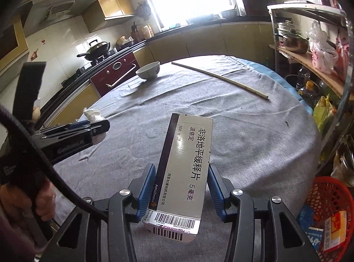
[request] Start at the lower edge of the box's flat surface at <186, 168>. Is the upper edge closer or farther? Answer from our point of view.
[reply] Farther.
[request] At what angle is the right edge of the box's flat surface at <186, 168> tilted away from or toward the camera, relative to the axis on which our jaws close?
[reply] Toward by 6°.
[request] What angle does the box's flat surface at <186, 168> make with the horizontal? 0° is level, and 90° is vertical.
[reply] 17°.
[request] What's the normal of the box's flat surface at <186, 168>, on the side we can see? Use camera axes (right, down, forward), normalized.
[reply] (-0.11, -0.57, -0.82)
